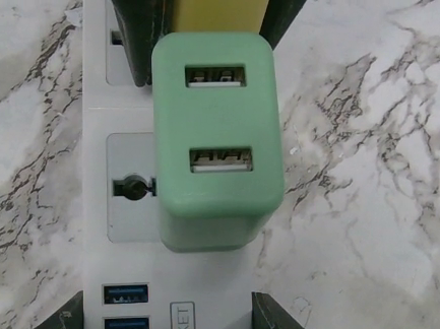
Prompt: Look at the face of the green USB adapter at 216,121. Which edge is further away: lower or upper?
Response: The upper edge.

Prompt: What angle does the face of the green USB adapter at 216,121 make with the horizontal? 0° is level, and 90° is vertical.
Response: 4 degrees.

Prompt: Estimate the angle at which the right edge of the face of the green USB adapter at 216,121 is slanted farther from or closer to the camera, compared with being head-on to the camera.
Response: Farther from the camera by 7 degrees.

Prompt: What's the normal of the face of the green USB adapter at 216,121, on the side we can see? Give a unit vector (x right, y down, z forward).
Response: x=0.11, y=-0.37, z=-0.92

